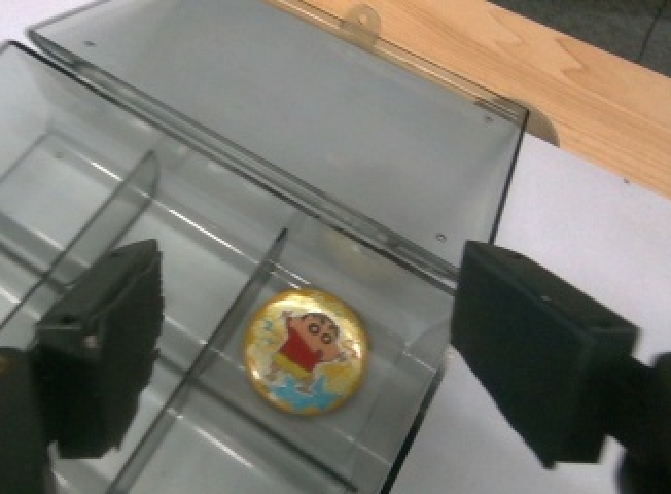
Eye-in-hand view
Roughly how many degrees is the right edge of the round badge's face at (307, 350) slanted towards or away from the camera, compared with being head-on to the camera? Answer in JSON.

{"direction": "away", "degrees": 7}

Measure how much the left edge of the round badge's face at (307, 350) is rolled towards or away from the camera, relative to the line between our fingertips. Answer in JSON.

{"direction": "towards", "degrees": 1}

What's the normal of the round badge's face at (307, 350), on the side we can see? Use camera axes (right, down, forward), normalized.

(0.18, -0.32, -0.93)

